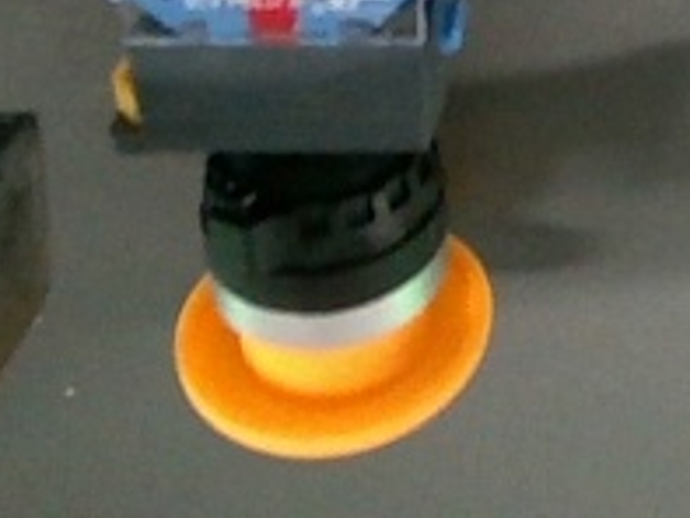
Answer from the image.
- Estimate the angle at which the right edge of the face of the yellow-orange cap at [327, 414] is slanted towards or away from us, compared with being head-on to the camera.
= 8° towards.
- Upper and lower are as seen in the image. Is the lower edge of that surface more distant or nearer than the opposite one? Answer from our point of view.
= Nearer.
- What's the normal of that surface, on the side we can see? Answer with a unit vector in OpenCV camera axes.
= [-0.11, -0.60, -0.79]
